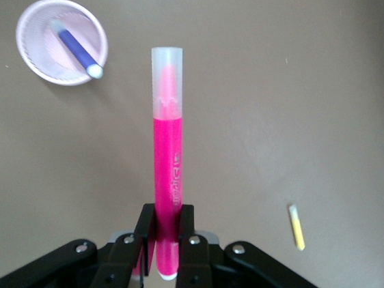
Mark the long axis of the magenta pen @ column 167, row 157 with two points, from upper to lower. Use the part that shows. column 166, row 47 and column 168, row 279
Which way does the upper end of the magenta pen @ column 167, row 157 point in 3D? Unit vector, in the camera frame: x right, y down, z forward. x=0.02, y=-0.95, z=-0.31
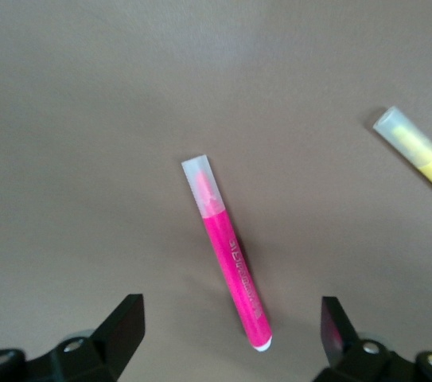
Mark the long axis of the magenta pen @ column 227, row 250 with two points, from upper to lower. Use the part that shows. column 192, row 158 and column 266, row 349
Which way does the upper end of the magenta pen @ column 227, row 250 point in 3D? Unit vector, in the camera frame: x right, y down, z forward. x=-0.35, y=-0.93, z=-0.09
